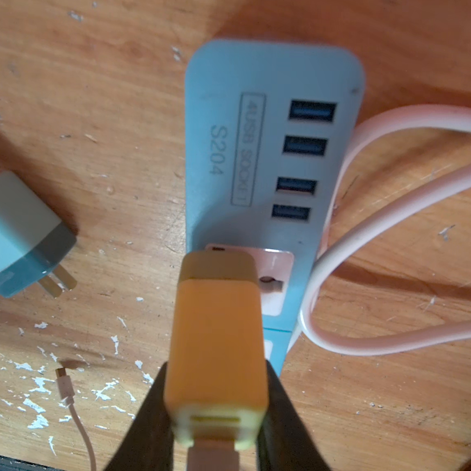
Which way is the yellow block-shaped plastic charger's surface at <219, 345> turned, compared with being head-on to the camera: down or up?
up
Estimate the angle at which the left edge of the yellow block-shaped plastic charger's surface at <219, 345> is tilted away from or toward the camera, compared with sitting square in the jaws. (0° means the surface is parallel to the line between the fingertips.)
1 deg away from the camera
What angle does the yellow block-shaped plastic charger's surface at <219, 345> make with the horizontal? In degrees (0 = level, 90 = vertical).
73 deg
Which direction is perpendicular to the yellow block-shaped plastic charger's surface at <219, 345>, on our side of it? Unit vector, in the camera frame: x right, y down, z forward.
(0.03, -0.61, -0.79)
